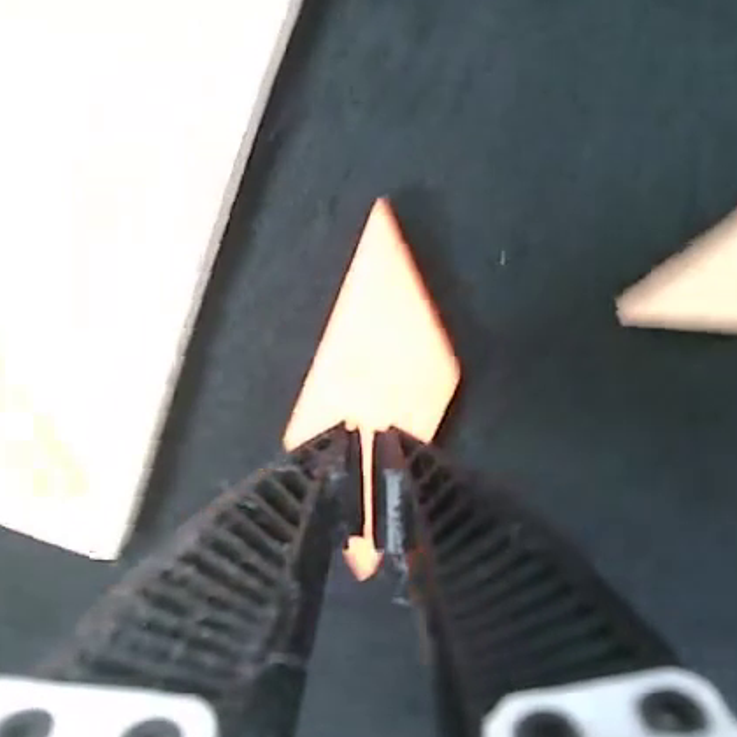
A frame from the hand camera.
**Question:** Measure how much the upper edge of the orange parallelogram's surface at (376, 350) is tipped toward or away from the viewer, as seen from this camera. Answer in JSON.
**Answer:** {"direction": "toward", "degrees": 20}

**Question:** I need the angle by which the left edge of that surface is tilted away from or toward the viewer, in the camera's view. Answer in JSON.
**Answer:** {"direction": "away", "degrees": 4}

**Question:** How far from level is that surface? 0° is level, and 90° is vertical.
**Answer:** 2 degrees

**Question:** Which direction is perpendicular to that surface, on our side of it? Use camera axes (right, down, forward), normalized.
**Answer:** [-0.08, 0.37, -0.93]

